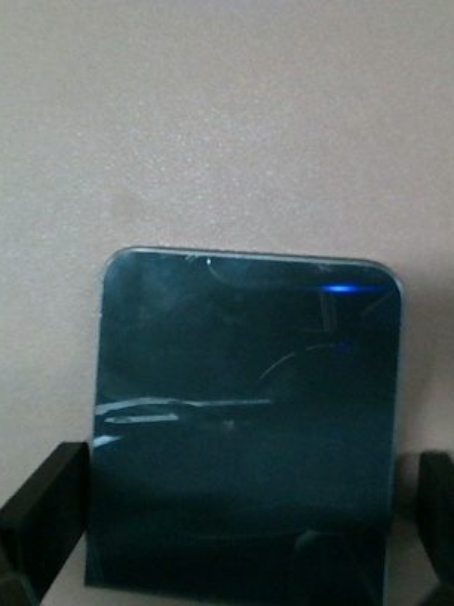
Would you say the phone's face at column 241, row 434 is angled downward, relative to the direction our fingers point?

no

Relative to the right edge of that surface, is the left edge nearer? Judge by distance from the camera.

no

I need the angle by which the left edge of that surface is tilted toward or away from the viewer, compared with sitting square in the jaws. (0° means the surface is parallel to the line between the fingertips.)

6° away

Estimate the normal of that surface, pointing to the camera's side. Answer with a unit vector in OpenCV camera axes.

[-0.22, 0.02, -0.98]

